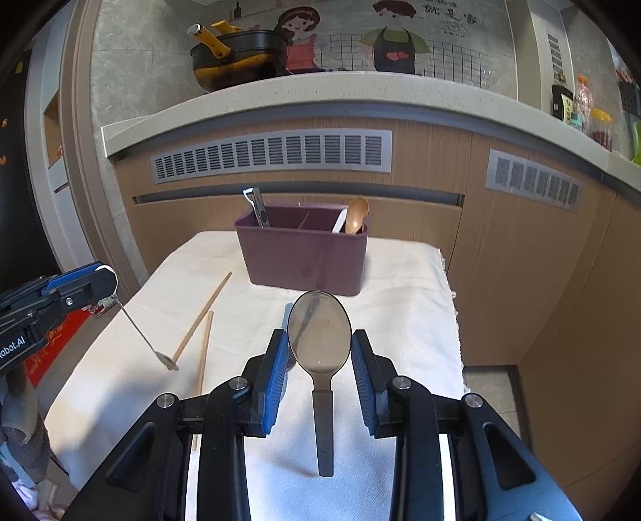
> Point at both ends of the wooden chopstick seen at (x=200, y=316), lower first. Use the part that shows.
(x=173, y=361) and (x=231, y=271)
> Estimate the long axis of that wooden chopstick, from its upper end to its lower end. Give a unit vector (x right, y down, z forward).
[-0.17, 0.56, -0.81]
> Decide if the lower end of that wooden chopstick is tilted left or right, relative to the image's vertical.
left
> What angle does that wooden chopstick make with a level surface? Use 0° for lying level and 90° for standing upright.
1 degree
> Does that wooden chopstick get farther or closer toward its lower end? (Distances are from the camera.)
closer
